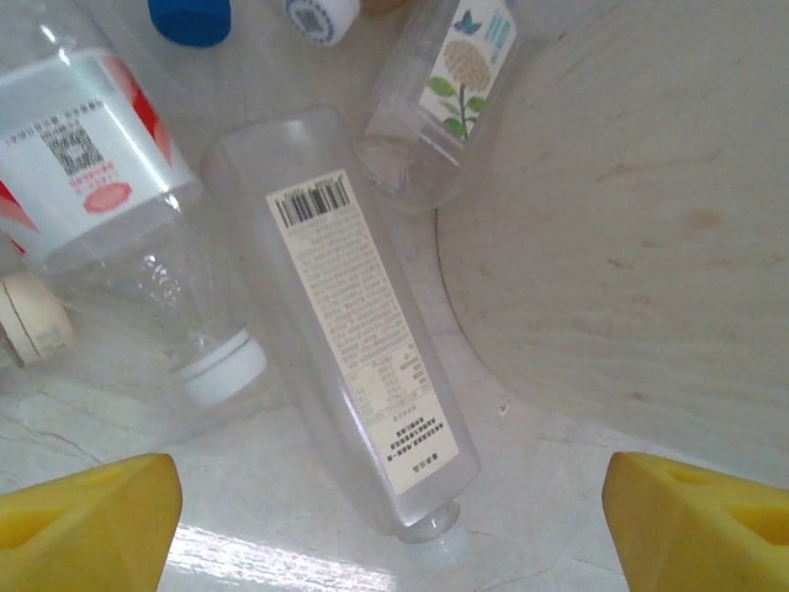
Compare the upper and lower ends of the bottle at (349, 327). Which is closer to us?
upper
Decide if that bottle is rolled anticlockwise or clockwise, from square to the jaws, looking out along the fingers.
anticlockwise
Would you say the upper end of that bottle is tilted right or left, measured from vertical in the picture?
left
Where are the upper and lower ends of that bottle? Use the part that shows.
(268, 119) and (432, 540)
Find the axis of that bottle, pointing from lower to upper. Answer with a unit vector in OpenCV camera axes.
(-0.34, -0.93, -0.16)
